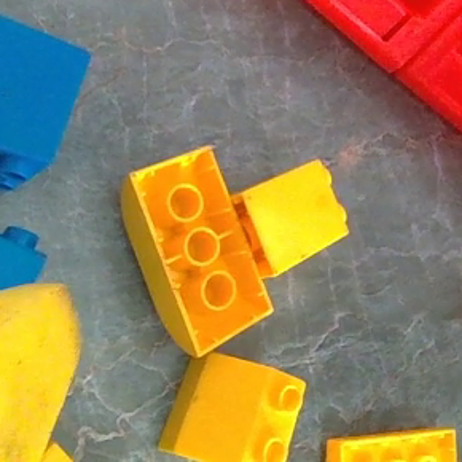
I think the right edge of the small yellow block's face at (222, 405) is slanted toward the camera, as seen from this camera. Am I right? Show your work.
Normal (right, down, forward): x=-0.30, y=-0.37, z=-0.88
Result: Yes.
